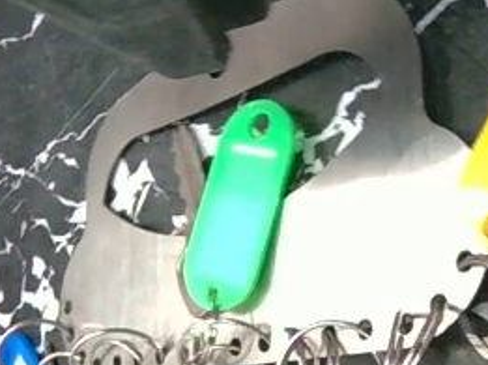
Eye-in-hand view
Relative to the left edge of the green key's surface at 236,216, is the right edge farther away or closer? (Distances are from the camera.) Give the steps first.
Normal (right, down, forward): x=-0.62, y=-0.18, z=-0.77
Result: closer
